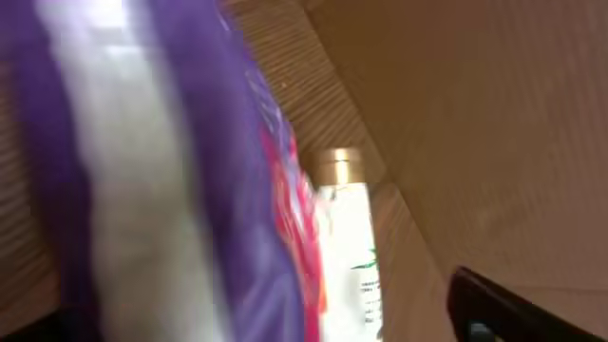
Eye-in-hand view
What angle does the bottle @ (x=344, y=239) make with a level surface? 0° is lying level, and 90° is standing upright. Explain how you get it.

Ends: upper (x=337, y=148); lower (x=353, y=341)
Axis, lower to upper (right, down, forward): (-0.08, -0.99, 0.09)
Up: (0.71, -0.19, -0.68)
Result: 4°.

